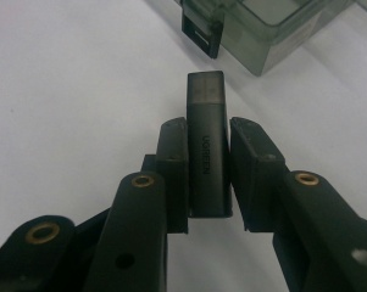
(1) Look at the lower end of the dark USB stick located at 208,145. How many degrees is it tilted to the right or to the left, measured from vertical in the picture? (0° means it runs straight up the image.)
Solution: 3 degrees right
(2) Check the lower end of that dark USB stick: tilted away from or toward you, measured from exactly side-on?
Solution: toward
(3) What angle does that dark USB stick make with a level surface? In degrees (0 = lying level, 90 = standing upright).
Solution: 4 degrees
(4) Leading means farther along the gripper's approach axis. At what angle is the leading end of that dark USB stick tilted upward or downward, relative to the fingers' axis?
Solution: 50 degrees up
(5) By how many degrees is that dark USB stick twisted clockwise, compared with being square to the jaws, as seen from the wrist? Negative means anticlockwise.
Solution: -2
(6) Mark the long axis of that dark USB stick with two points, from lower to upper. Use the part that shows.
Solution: 212,217 and 204,72
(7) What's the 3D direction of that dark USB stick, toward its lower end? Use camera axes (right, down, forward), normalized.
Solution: (0.01, 0.93, -0.37)
